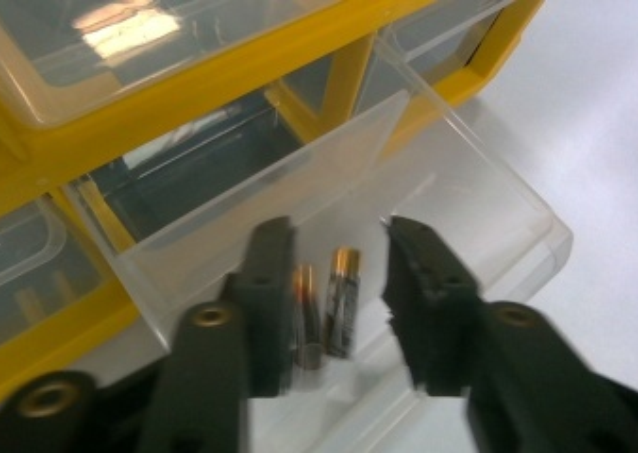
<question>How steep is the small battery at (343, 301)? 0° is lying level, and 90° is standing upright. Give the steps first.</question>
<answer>Ends: lower (339, 357); upper (346, 247)
Axis, upper to lower (right, down, forward): (-0.09, 0.89, -0.46)
Up: (0.16, -0.41, -0.90)
Result: 2 degrees</answer>
